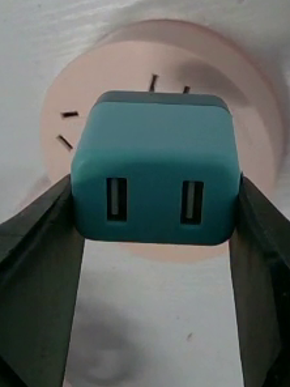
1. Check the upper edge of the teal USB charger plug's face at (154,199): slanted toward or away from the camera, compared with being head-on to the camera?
toward the camera
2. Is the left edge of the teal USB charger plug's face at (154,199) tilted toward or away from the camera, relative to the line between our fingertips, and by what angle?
away from the camera by 1 deg
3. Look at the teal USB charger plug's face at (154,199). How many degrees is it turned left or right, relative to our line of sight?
left by 4 deg
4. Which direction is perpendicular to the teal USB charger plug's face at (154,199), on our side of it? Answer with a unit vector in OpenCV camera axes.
[-0.09, 0.41, -0.91]
